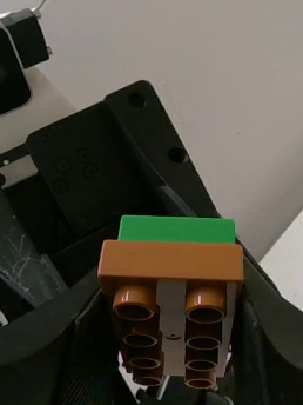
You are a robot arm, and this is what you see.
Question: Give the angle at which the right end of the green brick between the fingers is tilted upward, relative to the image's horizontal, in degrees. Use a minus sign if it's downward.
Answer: -3

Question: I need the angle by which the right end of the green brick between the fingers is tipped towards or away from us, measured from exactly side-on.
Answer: towards us by 1°

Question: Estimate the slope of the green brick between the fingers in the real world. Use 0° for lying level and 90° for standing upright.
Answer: 54°

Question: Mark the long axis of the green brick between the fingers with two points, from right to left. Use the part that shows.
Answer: (234,232) and (119,226)

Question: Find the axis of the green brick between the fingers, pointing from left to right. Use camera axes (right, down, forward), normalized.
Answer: x=1.00, y=0.05, z=-0.08

